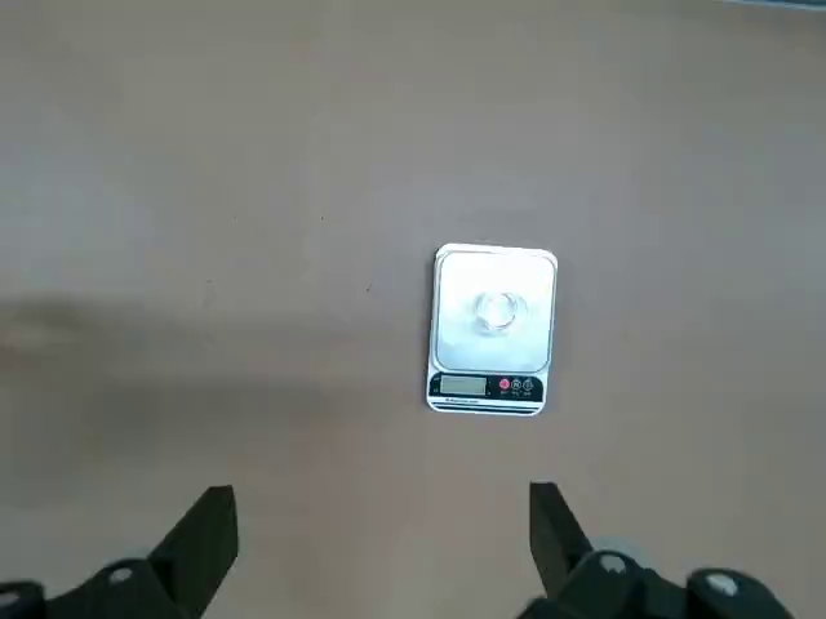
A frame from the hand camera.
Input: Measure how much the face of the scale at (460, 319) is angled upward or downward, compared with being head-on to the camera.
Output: Downward by 7 deg
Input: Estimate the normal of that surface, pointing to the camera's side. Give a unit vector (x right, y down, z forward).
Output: (0.04, 0.10, -0.99)
